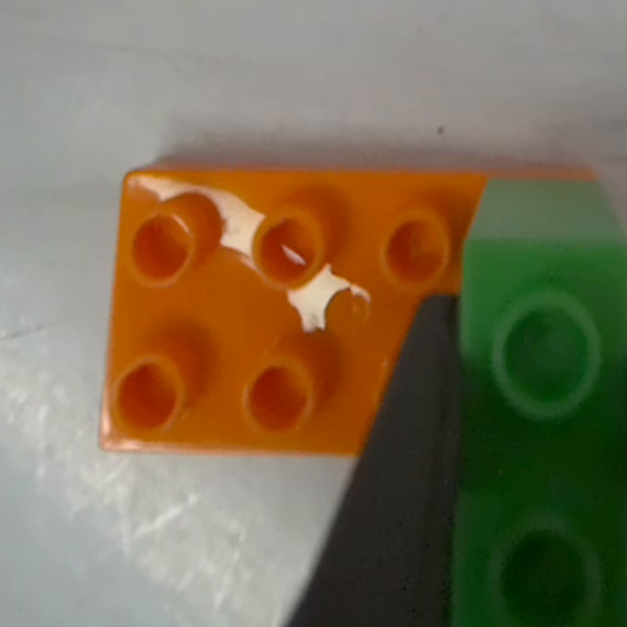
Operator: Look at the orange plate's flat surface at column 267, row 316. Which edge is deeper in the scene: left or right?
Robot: the left edge
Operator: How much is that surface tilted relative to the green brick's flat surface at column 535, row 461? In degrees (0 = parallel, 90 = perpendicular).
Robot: 9°
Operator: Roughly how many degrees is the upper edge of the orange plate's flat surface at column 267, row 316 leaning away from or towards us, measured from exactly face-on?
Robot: 15° towards us
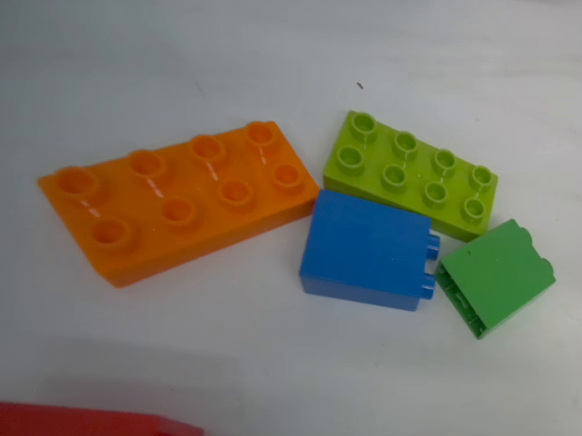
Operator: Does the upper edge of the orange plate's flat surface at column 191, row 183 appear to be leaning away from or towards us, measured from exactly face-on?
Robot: away from us
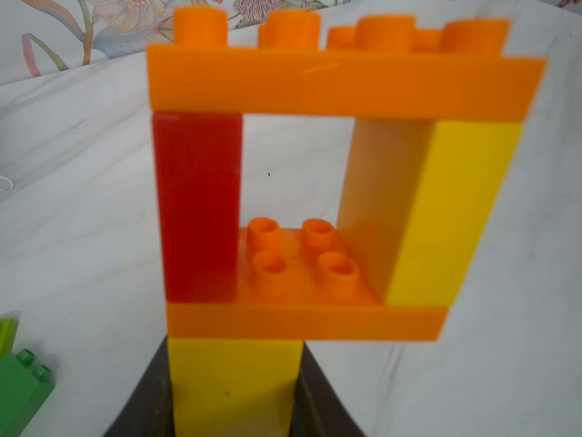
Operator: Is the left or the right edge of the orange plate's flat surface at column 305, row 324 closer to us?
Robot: the left edge
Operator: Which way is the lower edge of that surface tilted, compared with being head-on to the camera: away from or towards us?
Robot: away from us
